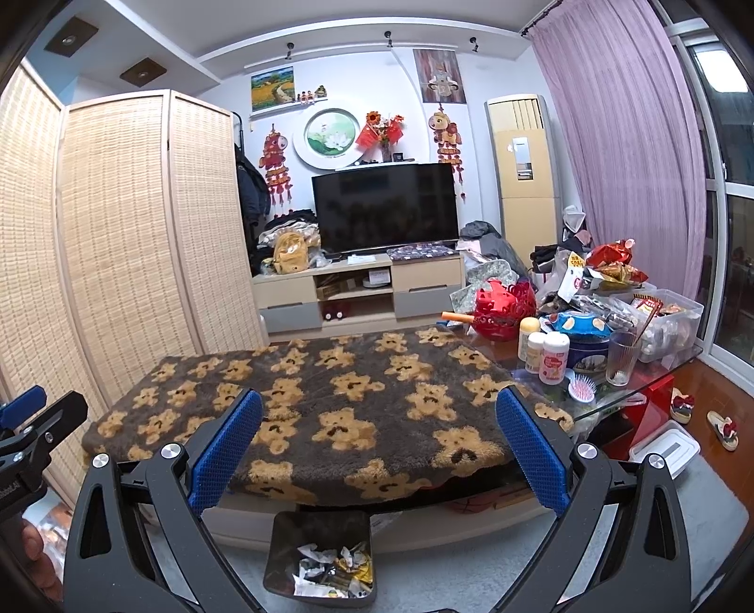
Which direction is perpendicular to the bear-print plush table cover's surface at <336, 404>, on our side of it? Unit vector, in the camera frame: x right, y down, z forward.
(-0.12, -0.95, -0.30)
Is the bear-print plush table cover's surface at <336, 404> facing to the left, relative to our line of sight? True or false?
True
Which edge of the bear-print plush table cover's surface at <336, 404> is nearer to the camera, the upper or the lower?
The lower edge
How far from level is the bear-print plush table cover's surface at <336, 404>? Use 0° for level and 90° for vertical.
0°
